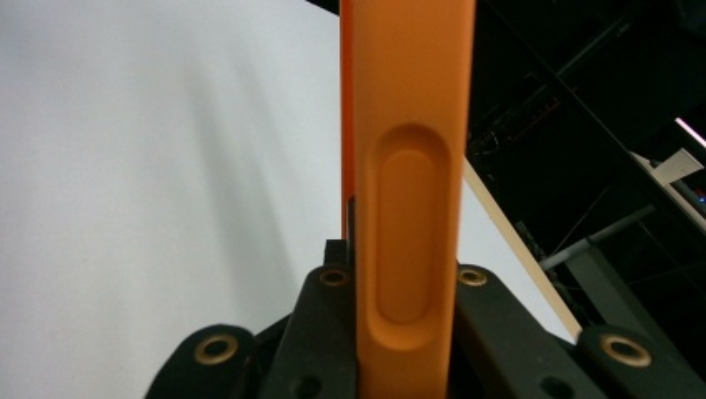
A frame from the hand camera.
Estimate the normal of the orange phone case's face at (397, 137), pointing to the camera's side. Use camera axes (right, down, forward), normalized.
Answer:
(-0.04, 0.33, -0.94)
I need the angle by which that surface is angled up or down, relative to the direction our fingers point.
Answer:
2° down
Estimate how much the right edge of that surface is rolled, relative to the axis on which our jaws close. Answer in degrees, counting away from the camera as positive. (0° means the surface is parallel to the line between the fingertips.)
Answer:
-2
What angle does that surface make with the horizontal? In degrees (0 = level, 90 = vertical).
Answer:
70°
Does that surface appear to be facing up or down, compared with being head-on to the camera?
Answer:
down
